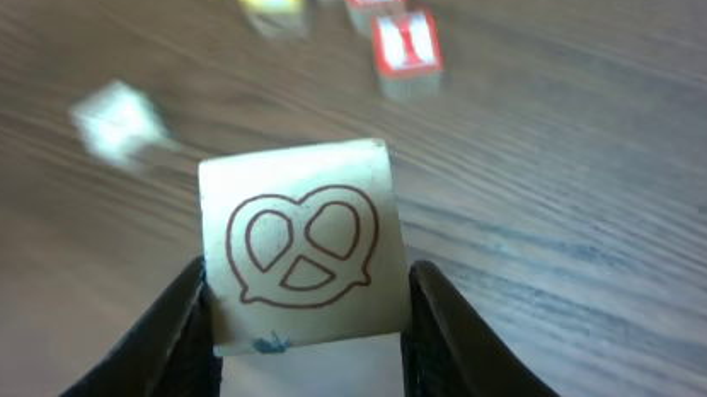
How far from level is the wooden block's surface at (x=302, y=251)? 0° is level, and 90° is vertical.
13 deg
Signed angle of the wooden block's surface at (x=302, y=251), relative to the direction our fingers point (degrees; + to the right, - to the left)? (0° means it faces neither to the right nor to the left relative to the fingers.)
2
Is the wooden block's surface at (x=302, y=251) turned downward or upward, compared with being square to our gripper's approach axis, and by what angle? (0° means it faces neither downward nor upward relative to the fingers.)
43 deg up
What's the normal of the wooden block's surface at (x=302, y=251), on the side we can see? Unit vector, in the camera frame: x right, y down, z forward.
(0.09, -0.12, -0.99)
